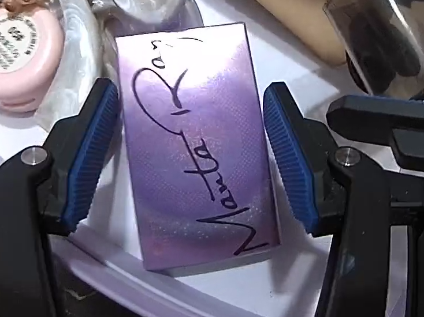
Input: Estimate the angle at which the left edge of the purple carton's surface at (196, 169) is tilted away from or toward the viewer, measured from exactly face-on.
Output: 4° toward.
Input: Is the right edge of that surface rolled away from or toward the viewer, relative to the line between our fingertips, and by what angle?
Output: 1° away.
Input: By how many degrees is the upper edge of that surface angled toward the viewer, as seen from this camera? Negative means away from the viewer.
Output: 7
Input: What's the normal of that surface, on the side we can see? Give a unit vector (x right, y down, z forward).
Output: [0.11, 0.08, -0.99]
